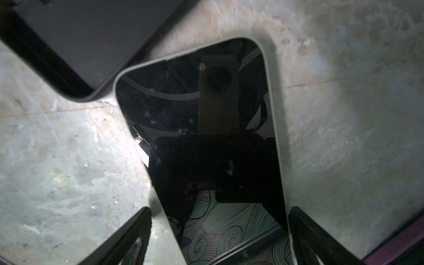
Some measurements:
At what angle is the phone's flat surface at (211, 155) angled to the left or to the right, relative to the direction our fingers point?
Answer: 1 degree to the right
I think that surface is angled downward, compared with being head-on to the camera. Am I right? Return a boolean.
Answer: true
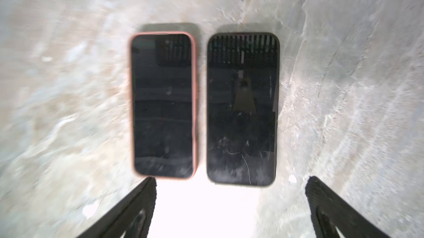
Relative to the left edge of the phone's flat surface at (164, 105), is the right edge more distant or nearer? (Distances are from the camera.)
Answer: nearer
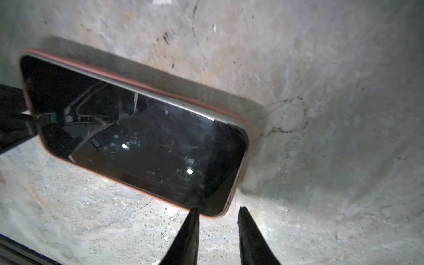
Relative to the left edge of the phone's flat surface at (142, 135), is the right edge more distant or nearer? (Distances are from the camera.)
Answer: nearer
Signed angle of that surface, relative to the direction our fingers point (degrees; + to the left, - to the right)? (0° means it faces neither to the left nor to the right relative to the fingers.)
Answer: 10
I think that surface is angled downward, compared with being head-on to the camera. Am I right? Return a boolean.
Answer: true
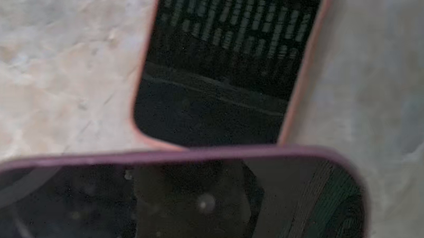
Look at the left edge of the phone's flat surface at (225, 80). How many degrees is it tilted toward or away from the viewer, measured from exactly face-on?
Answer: 6 degrees away from the viewer
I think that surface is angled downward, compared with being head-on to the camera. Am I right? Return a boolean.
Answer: false
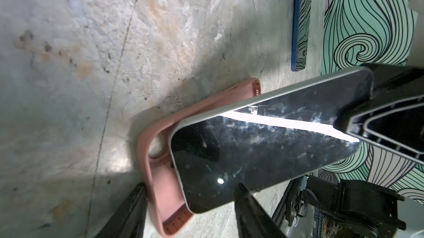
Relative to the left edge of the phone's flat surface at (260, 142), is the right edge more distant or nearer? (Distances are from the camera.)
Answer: more distant
